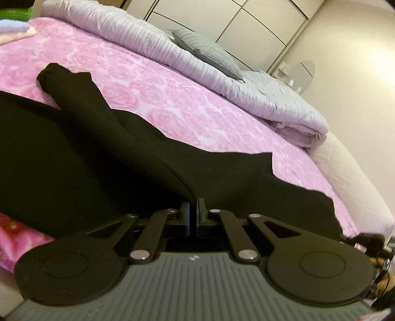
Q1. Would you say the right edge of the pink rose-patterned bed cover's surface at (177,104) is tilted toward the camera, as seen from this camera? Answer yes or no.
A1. no

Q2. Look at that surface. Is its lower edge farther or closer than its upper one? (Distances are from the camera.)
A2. closer

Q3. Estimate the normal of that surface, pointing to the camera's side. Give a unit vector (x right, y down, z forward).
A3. x=0.53, y=-0.67, z=-0.52

